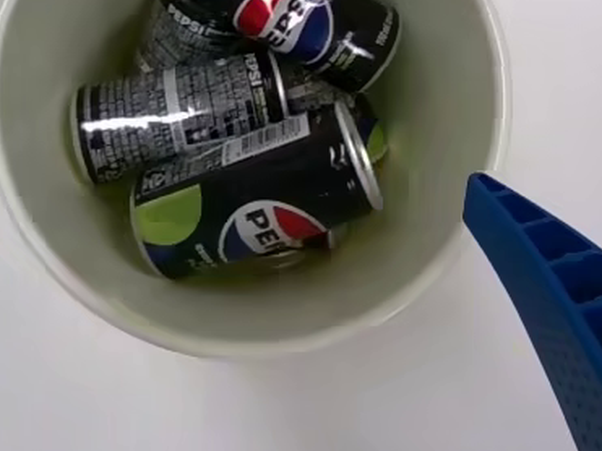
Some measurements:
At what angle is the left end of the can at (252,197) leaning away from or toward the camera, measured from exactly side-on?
12 degrees away
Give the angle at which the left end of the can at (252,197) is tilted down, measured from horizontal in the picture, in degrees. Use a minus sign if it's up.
21
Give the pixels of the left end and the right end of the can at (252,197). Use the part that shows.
(136,242) and (366,152)
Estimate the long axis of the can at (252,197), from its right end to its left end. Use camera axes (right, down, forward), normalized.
[-0.92, 0.35, 0.15]
